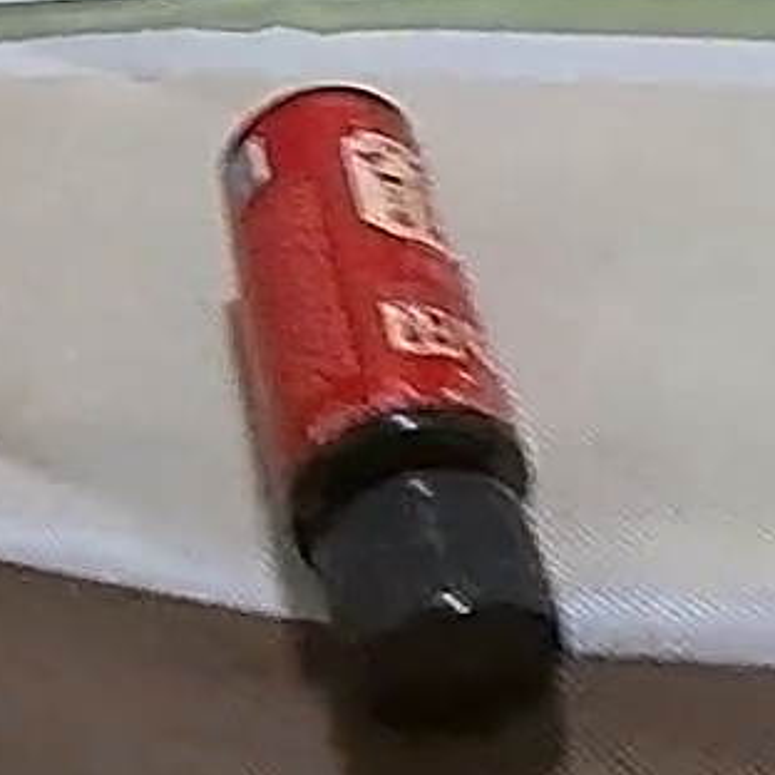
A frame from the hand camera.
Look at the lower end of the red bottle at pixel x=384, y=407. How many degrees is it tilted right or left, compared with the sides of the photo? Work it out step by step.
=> Ends: lower x=476, y=722; upper x=304, y=90
Result: right by 15 deg
